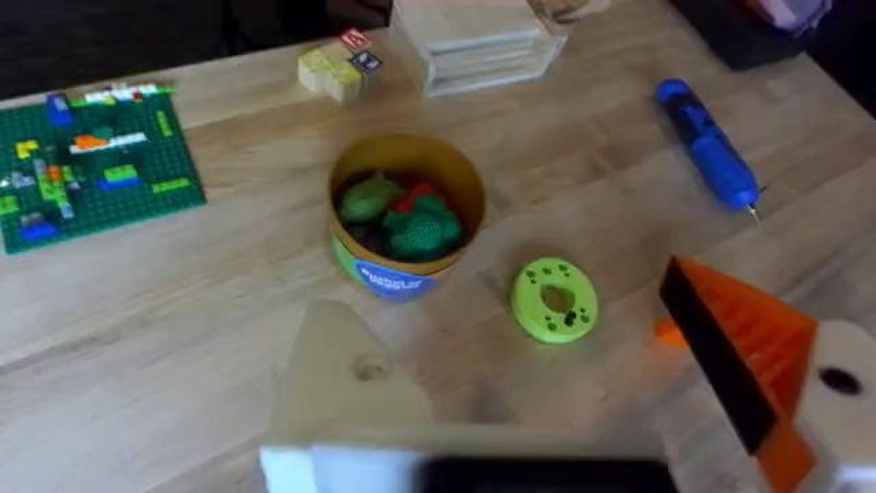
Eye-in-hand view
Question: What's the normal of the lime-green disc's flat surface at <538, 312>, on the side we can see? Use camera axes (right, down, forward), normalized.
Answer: x=0.22, y=-0.48, z=-0.85

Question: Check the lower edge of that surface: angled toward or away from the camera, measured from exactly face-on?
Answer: toward

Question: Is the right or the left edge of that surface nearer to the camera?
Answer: left

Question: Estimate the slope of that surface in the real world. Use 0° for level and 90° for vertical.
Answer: 1°

